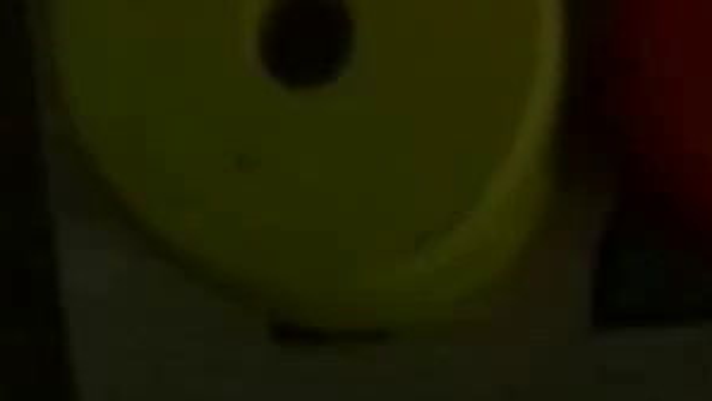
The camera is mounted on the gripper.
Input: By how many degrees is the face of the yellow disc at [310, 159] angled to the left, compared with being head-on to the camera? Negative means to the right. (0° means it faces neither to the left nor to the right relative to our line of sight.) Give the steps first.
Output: Normal (right, down, forward): x=-0.14, y=-0.13, z=-0.98
Result: 9
